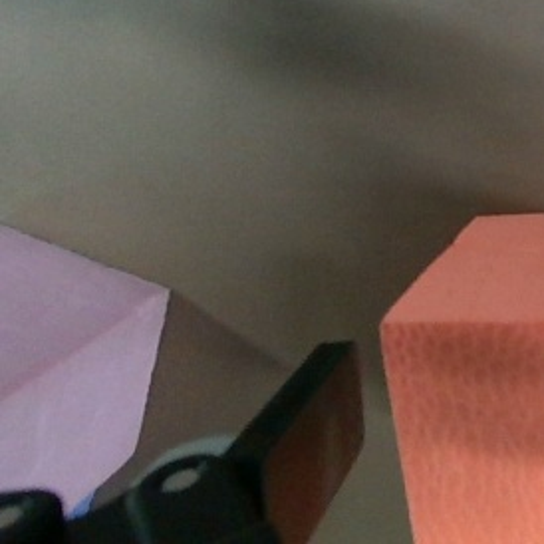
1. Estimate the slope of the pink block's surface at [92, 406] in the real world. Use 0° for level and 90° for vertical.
85°
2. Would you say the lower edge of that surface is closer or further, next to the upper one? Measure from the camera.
further
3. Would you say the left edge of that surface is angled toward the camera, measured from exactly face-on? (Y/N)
Y
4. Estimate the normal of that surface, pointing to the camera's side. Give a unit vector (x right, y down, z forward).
x=0.89, y=0.34, z=-0.31
